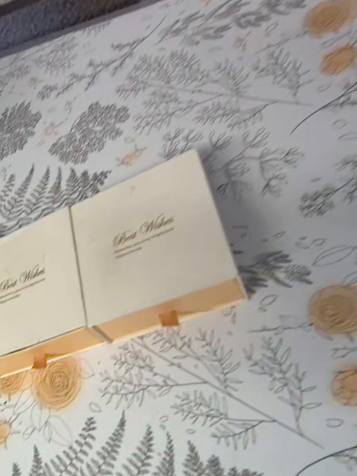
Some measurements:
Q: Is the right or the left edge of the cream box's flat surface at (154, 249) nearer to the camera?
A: Right.
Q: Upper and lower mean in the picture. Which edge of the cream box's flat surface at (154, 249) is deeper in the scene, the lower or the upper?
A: Upper.
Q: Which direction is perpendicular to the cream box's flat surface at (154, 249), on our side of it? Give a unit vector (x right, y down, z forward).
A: [-0.26, -0.46, -0.85]
